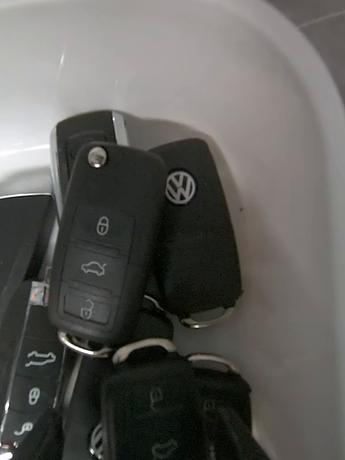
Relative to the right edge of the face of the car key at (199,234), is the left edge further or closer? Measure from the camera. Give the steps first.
Normal (right, down, forward): [0.12, -0.07, -0.99]
Result: closer
